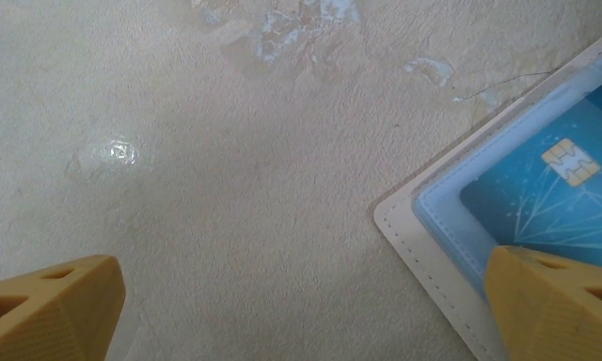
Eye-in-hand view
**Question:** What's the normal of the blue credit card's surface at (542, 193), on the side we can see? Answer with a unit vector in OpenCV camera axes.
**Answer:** [-0.35, -0.22, -0.91]

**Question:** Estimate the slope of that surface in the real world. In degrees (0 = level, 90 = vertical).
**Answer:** 8 deg

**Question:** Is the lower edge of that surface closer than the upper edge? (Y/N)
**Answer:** Y

